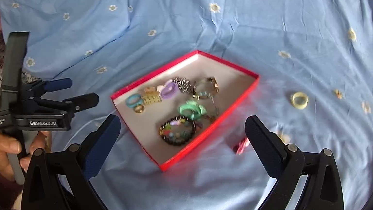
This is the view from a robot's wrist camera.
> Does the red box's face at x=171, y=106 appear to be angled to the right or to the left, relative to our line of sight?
left
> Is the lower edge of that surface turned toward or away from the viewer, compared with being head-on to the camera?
toward
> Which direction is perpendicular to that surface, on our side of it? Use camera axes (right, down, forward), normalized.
[-0.11, -0.69, -0.72]
